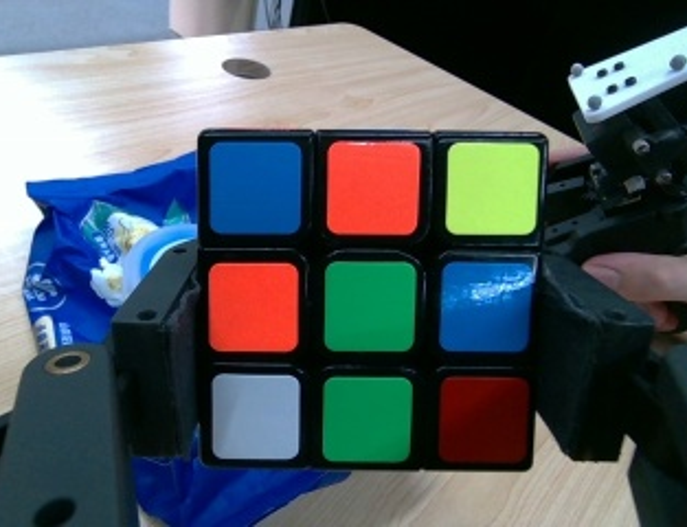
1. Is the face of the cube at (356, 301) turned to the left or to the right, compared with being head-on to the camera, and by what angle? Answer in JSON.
{"direction": "right", "degrees": 4}
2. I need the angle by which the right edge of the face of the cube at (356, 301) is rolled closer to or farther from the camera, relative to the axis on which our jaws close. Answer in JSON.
{"direction": "closer", "degrees": 2}
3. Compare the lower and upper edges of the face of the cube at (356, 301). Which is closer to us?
upper
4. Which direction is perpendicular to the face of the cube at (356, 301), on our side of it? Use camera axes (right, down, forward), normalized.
x=0.05, y=0.07, z=-1.00
